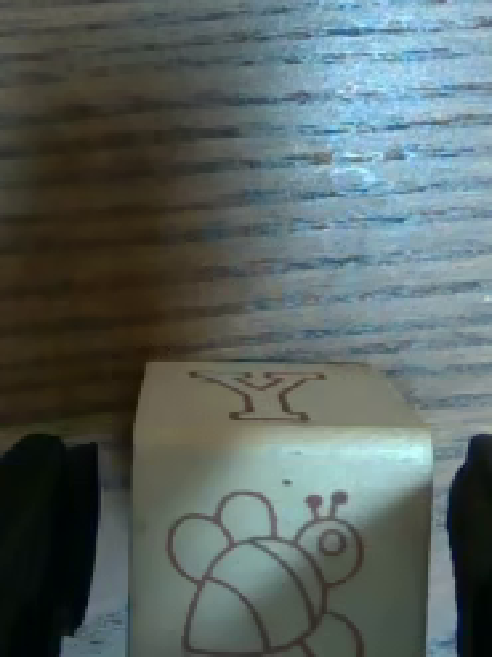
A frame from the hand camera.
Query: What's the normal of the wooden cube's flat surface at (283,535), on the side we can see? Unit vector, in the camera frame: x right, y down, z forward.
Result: x=0.02, y=0.15, z=-0.99
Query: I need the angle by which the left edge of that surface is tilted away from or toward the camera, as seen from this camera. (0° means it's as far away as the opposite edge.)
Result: toward by 3°
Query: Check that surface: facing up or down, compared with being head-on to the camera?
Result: down
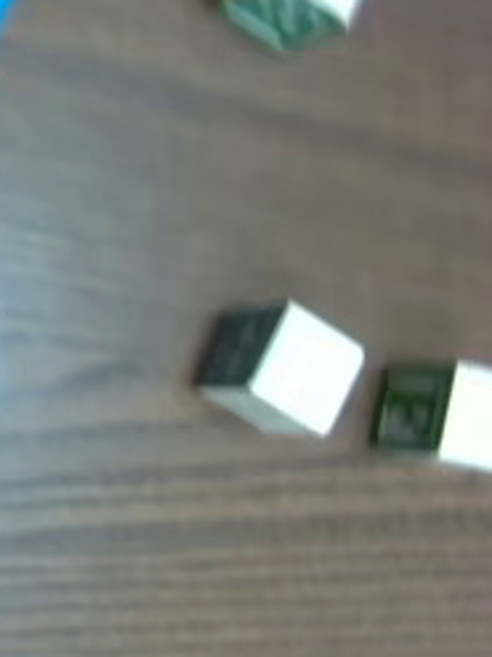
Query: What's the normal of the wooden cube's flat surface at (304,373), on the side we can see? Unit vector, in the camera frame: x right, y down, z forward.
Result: x=0.56, y=-0.03, z=-0.83
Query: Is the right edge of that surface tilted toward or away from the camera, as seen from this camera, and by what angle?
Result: away by 37°
